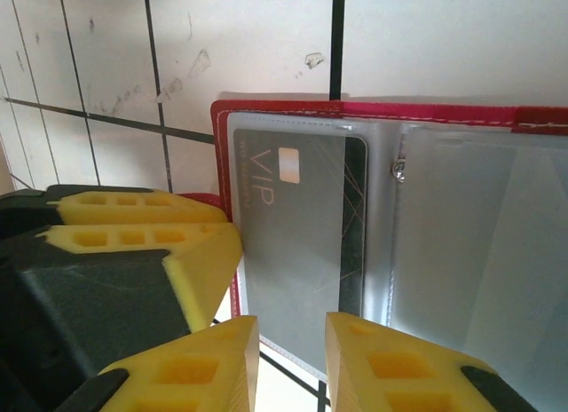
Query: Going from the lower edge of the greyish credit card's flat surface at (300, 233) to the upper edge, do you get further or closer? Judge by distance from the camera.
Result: closer
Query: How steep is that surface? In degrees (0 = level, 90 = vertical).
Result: 2°
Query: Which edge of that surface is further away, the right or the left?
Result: the left edge
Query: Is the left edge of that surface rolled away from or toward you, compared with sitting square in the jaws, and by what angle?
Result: 42° away from me
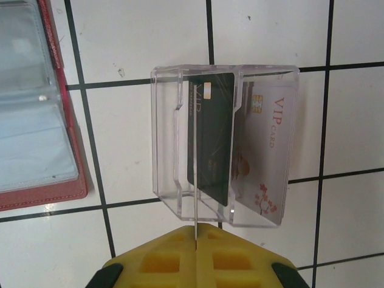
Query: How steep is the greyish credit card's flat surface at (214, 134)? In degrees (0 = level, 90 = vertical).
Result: 70°
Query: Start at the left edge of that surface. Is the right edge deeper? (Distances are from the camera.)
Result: no
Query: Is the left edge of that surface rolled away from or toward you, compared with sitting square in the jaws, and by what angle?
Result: 61° away from me
